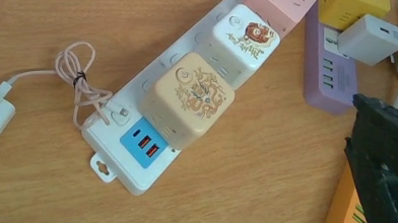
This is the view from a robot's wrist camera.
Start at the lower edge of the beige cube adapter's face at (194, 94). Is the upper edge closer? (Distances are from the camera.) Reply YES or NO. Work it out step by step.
Normal (right, down, forward): x=0.34, y=-0.30, z=-0.89
Result: NO

